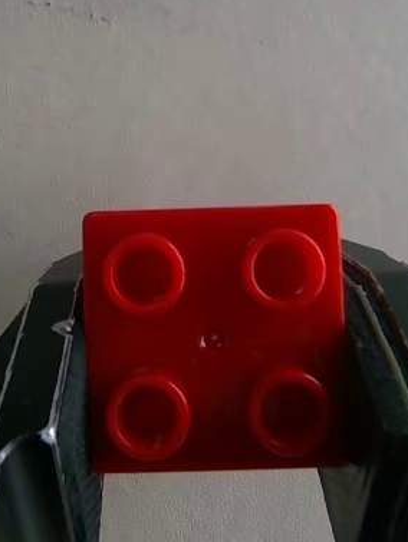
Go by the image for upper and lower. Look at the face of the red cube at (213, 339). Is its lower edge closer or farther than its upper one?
farther
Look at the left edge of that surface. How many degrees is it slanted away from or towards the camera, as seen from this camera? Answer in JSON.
{"direction": "towards", "degrees": 4}
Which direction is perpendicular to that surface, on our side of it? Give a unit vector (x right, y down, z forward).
[0.05, 0.07, -1.00]
